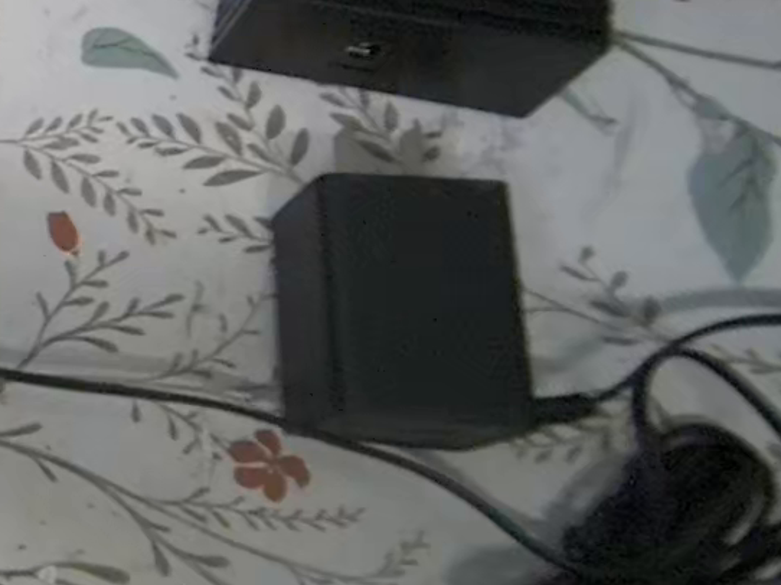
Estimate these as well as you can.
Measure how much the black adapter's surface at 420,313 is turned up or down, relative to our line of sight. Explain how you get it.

Normal (right, down, forward): x=0.42, y=-0.31, z=-0.86
Result: up by 19 degrees

